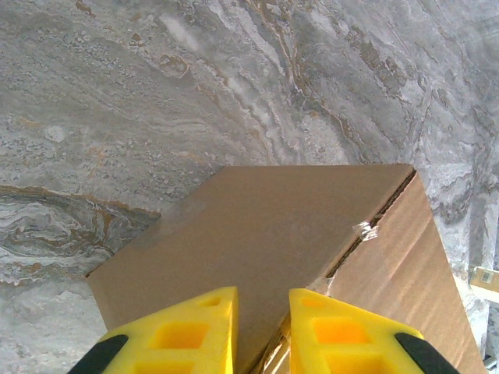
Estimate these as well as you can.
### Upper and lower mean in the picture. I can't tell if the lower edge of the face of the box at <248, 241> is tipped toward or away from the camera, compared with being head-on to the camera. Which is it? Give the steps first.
Normal (right, down, forward): [-0.50, -0.78, -0.37]
Result: Toward the camera

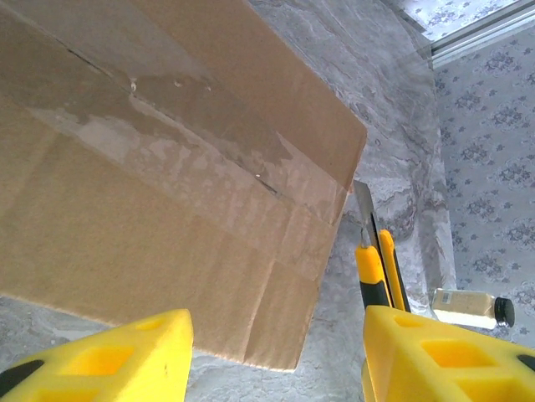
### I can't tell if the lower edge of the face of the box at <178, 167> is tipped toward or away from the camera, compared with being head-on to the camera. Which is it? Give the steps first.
Normal (right, down, forward): [0.62, -0.11, -0.77]
Result: Toward the camera

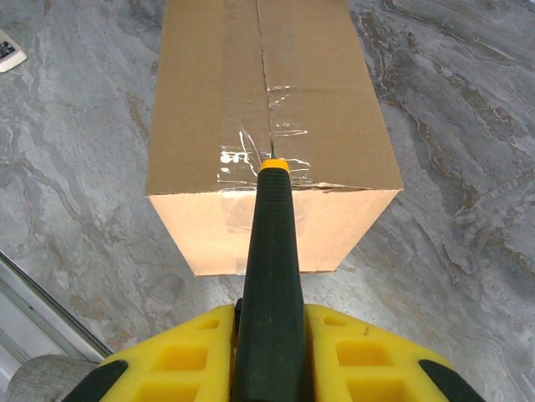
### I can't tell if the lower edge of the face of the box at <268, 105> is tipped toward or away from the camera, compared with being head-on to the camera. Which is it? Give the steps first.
Normal (right, down, forward): [0.06, -0.41, -0.91]
Result: Toward the camera

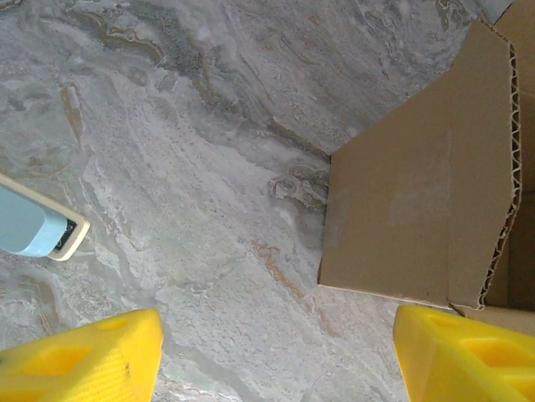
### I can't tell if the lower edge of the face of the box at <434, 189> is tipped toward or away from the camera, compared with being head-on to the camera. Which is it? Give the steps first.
Normal (right, down, forward): [-0.98, -0.16, -0.14]
Result: Toward the camera

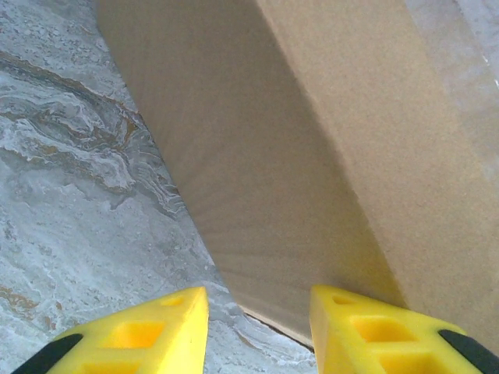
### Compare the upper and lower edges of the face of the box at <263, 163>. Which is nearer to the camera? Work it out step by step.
Normal (right, down, forward): [-0.82, 0.39, -0.43]
Result: The upper edge

